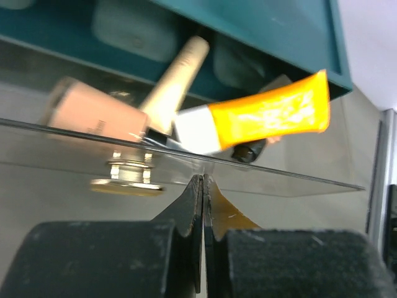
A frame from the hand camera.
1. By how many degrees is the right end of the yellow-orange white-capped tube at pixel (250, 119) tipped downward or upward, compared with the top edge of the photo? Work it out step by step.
Ends: right (332, 99); left (177, 137)
Result: up by 14 degrees
